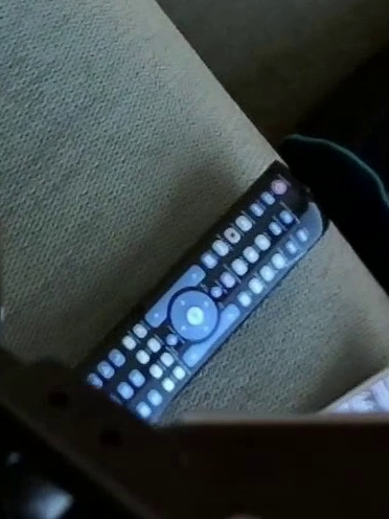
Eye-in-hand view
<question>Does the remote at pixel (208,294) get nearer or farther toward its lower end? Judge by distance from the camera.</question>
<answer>nearer</answer>
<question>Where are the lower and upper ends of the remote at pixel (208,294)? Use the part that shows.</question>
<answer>(108,403) and (307,185)</answer>
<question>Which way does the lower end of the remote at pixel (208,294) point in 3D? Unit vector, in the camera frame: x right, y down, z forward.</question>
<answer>x=-0.66, y=0.71, z=-0.25</answer>
